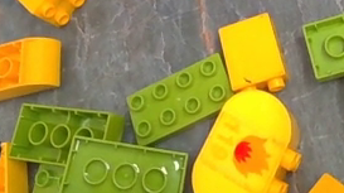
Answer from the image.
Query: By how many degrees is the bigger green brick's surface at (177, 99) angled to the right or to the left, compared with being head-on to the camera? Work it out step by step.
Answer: Normal (right, down, forward): x=-0.40, y=-0.18, z=-0.90
Result: to the left by 23 deg
